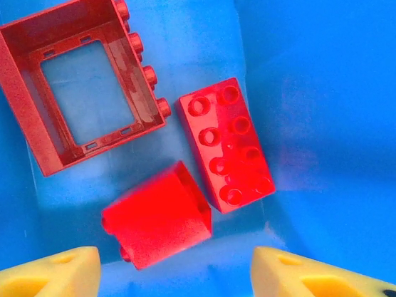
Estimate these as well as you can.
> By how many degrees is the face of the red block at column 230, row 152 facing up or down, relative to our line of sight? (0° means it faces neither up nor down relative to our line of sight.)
3° down
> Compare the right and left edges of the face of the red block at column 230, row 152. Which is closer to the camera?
Left
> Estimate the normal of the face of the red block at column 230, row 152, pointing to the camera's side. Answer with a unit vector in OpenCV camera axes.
x=0.20, y=0.04, z=-0.98
